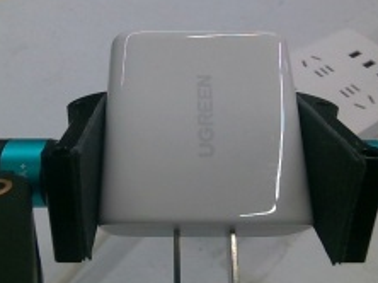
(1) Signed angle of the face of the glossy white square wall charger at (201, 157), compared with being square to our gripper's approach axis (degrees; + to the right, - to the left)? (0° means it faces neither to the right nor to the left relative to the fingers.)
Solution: -3
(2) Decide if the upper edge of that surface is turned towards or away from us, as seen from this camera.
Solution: Away from us.
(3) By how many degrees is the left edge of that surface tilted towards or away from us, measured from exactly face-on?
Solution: Towards us by 3°.
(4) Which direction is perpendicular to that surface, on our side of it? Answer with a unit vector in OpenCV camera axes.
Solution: [0.02, -0.28, -0.96]
